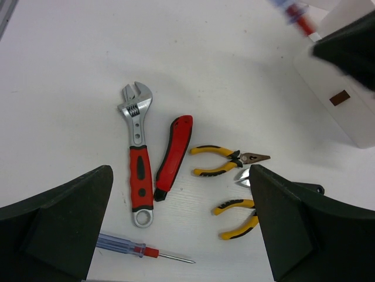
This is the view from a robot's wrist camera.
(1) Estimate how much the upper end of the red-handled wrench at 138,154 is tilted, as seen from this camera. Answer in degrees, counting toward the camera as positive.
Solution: -17
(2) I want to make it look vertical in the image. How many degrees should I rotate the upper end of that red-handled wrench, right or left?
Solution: Turn it right by 5°.
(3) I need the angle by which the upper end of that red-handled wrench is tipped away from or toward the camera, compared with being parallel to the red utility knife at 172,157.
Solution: Away by 5°.
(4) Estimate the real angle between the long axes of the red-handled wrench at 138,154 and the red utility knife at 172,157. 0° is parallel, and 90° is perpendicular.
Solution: 25°.
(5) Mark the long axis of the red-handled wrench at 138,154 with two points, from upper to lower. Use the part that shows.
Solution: 132,81 and 145,227
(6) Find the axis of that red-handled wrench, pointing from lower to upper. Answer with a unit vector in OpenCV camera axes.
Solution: x=-0.14, y=-0.95, z=0.29
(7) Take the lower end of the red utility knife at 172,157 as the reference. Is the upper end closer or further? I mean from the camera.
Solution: Further.
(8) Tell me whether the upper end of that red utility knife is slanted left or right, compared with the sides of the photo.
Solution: Right.
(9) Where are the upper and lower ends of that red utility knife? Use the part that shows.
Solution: 186,114 and 158,201
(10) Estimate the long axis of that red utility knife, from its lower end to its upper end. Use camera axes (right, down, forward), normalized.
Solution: x=0.28, y=-0.91, z=0.30
